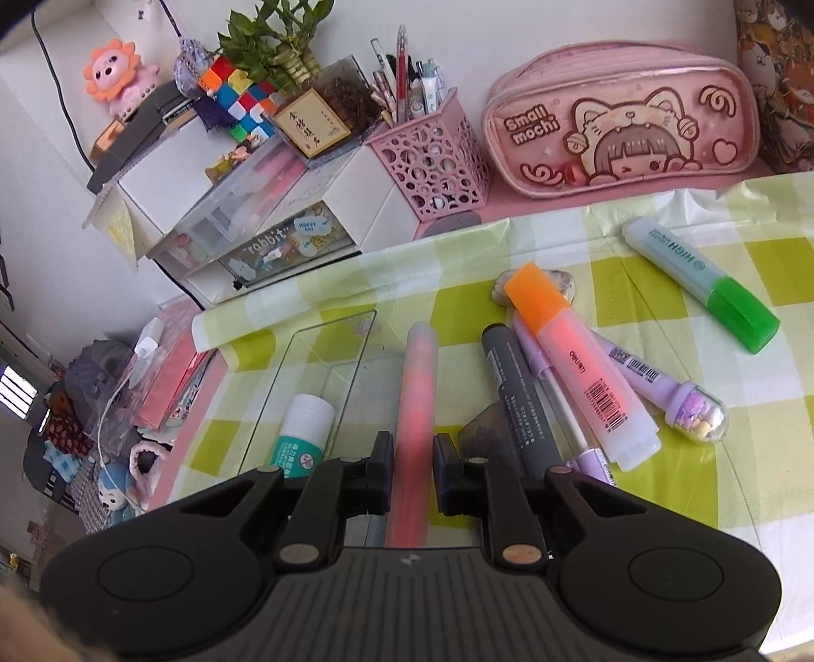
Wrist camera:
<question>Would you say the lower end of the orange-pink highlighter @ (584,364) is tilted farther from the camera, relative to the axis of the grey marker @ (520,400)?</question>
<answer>Yes.</answer>
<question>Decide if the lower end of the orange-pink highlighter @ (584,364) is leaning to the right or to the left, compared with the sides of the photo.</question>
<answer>Right.</answer>
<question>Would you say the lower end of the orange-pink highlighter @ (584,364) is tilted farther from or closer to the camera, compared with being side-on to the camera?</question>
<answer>Closer.</answer>
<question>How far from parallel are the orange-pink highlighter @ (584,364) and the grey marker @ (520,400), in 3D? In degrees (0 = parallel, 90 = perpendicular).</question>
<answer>11 deg.</answer>
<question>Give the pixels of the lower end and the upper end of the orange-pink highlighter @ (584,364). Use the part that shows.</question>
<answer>(642,462) and (517,270)</answer>
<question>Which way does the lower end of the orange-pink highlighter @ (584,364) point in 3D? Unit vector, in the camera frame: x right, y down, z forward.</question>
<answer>x=0.25, y=0.69, z=-0.68</answer>
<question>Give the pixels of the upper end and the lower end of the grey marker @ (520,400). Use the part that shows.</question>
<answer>(493,324) and (545,476)</answer>
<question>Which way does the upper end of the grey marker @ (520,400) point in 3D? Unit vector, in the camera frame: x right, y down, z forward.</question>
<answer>x=-0.08, y=-0.66, z=0.75</answer>
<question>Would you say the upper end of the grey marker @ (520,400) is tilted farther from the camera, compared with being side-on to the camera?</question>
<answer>Yes.</answer>
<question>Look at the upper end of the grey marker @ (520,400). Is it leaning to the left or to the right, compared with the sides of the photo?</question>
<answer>Left.</answer>
